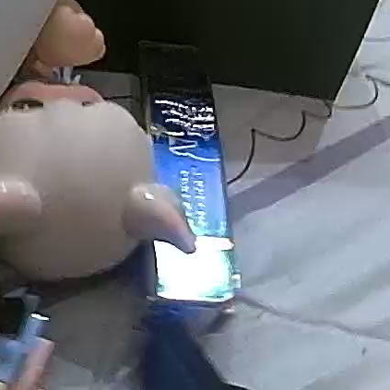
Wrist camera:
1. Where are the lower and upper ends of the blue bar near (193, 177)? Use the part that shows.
(209, 315) and (167, 40)
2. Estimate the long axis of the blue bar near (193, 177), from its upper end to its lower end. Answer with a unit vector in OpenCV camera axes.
[0.12, 0.81, -0.58]
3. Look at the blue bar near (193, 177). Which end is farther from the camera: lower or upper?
The upper end
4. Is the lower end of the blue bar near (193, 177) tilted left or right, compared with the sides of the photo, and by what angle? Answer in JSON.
{"direction": "right", "degrees": 9}
